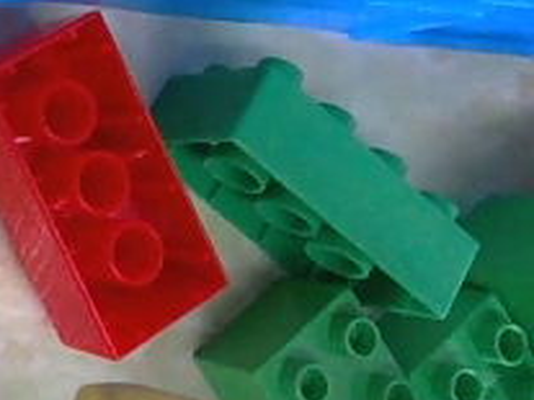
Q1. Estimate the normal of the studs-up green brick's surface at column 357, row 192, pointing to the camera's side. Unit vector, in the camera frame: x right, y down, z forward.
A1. [0.67, 0.01, -0.75]

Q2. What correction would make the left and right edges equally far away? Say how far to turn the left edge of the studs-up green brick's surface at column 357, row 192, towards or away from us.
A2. Turn it away from us by 46°.

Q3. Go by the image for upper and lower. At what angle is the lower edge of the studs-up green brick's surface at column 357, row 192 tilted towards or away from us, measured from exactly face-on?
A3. 0°.

